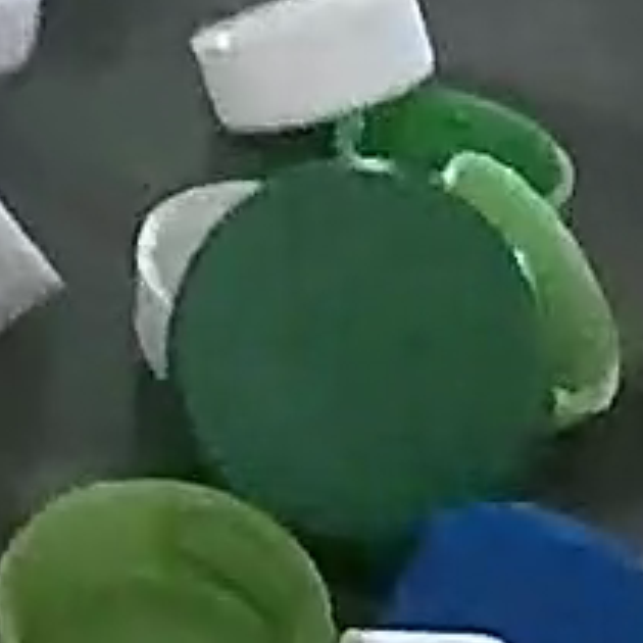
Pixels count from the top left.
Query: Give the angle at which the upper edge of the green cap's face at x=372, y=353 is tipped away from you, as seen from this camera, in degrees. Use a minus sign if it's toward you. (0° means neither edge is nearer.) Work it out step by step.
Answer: Normal (right, down, forward): [-0.08, -0.35, -0.93]
Result: 20
